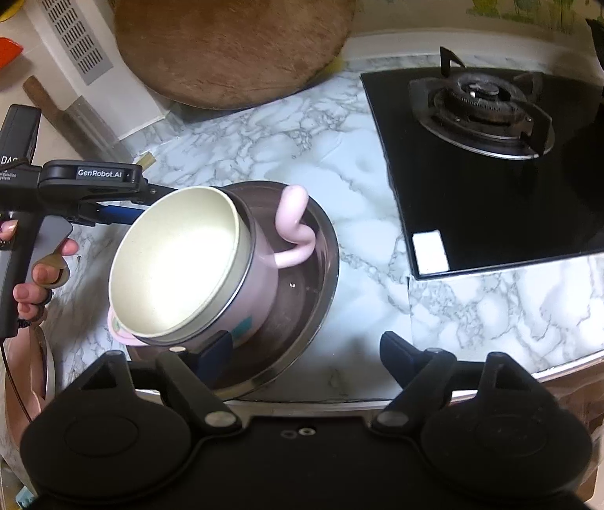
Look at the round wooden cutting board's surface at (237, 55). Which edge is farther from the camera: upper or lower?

lower

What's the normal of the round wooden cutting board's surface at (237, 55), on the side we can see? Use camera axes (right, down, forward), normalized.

(0.08, 0.84, -0.54)

